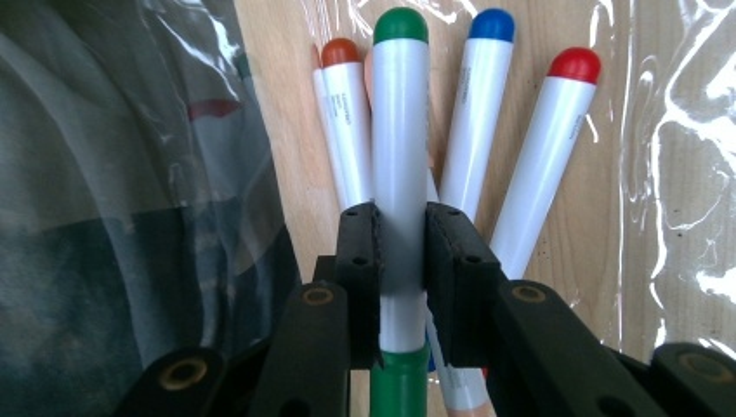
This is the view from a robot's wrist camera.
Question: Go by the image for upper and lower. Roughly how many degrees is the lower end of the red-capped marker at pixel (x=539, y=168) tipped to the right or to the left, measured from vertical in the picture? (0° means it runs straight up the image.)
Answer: 19 degrees left.

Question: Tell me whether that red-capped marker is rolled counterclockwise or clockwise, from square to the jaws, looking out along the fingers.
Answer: CW.

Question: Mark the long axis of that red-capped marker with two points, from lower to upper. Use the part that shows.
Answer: (x=501, y=275) and (x=581, y=48)

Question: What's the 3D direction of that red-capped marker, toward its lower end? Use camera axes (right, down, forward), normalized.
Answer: x=-0.20, y=0.93, z=0.31

